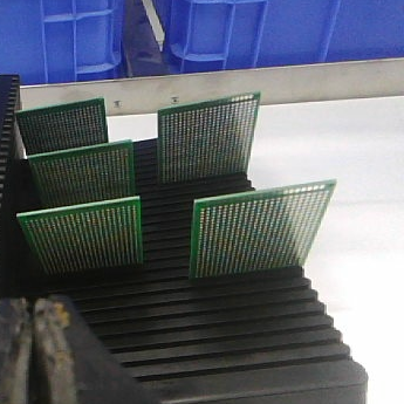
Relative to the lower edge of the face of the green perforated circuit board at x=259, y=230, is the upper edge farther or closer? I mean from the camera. Closer.
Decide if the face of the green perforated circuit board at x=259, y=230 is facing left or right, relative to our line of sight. Right.
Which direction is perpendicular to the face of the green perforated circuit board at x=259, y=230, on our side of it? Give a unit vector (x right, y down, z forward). [0.26, 0.80, -0.54]
